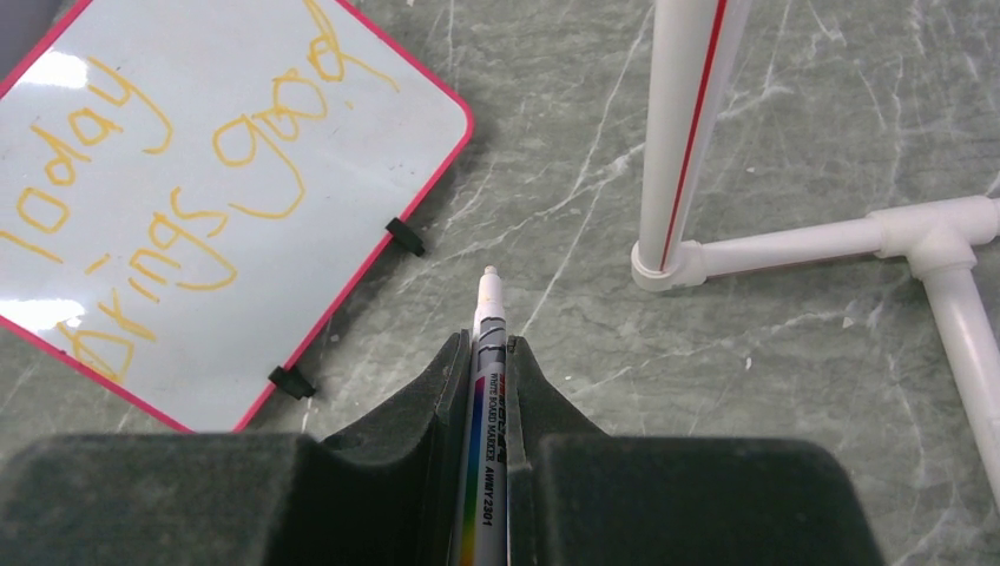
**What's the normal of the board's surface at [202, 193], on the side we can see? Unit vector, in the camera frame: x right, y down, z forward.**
x=0.20, y=0.04, z=-0.98

